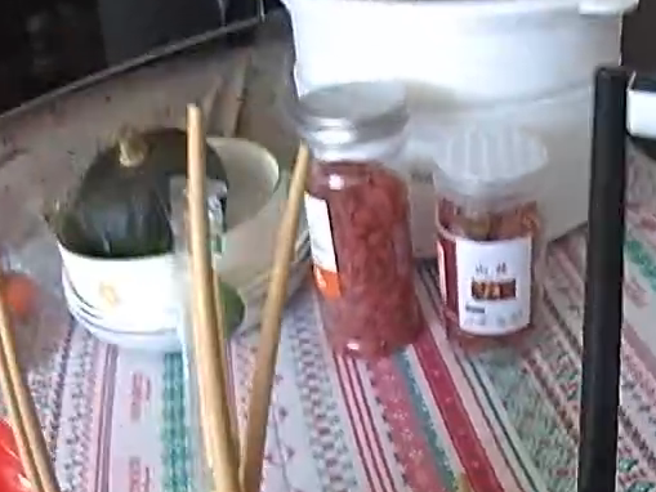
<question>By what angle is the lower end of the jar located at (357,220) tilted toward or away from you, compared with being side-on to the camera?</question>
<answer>Away from me by 27°.</answer>
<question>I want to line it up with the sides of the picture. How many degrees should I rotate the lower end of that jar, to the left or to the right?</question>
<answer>Turn it to the left by 6°.</answer>
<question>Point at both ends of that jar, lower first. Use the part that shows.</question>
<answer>(373,357) and (346,84)</answer>
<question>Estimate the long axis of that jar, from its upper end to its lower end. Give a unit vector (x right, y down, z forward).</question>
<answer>(0.12, 0.88, 0.46)</answer>
